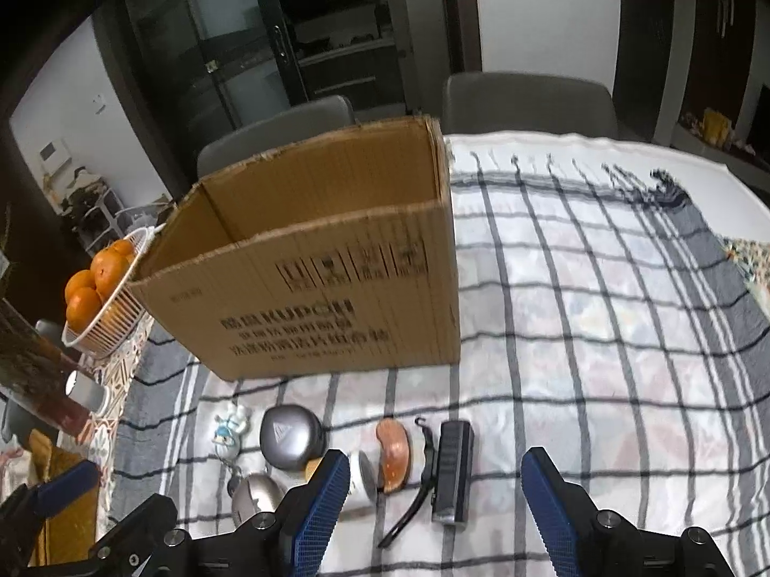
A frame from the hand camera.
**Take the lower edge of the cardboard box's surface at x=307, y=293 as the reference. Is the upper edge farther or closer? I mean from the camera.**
Closer.

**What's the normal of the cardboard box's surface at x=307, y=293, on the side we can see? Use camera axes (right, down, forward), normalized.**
[-0.06, 0.75, -0.66]

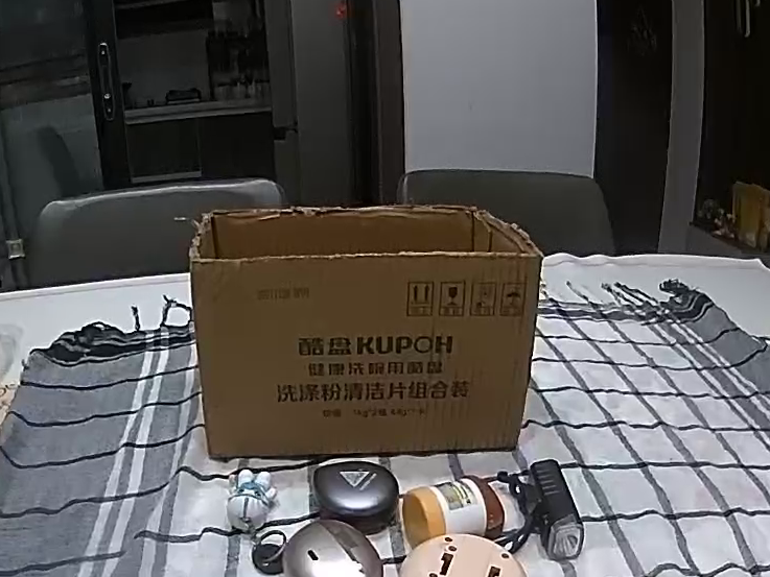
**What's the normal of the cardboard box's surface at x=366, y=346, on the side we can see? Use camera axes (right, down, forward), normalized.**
[0.16, 0.35, -0.92]

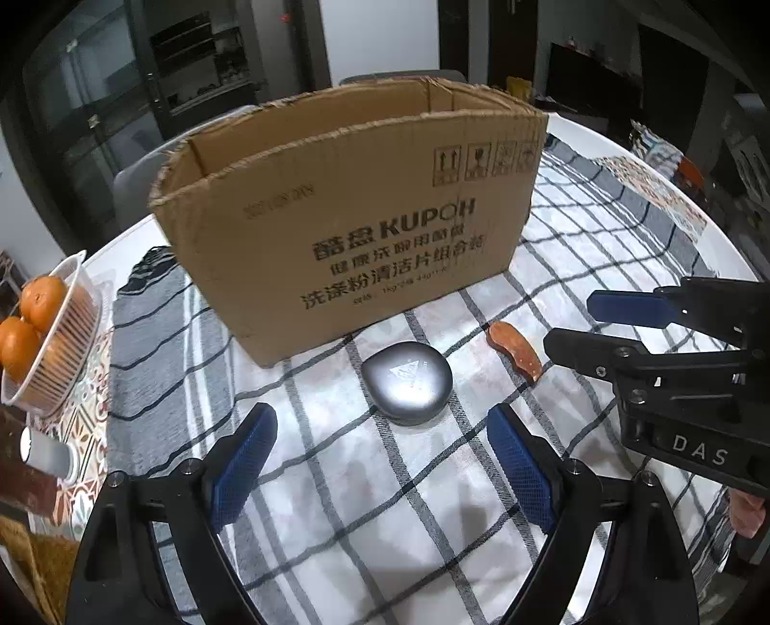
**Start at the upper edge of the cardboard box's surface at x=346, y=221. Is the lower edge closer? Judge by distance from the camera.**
No.

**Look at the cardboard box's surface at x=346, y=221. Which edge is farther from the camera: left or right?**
The right edge.

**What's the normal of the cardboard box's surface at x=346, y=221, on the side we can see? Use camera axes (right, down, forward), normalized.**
[0.41, 0.72, -0.56]

